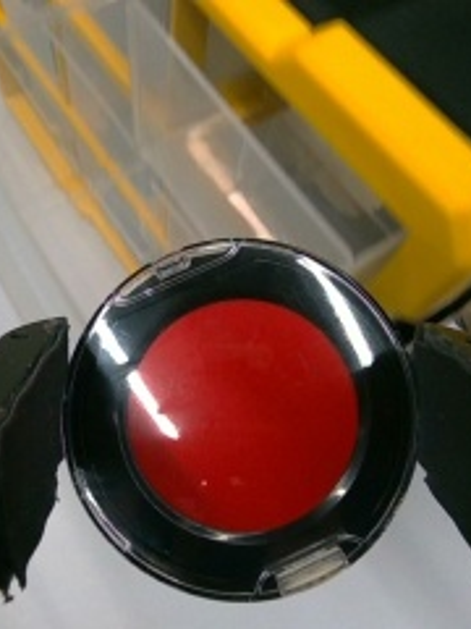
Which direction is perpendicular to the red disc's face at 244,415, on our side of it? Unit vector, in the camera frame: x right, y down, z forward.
(0.09, -0.09, -0.99)
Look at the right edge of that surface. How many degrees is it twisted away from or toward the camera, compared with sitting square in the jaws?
1° toward
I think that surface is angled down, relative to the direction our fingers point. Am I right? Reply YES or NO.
NO
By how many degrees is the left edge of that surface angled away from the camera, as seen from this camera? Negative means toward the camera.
-6
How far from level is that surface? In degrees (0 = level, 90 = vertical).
18°
